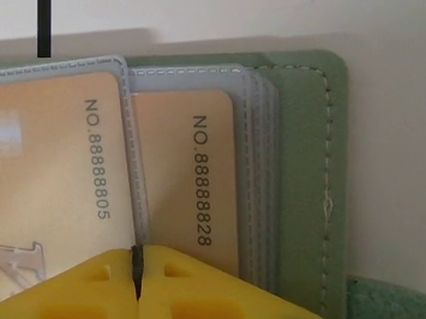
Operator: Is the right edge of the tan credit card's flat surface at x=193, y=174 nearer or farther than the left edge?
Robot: nearer
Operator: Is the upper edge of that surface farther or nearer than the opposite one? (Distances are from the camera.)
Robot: nearer
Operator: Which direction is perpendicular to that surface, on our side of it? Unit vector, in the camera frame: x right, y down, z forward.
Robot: (-0.21, 0.20, -0.96)
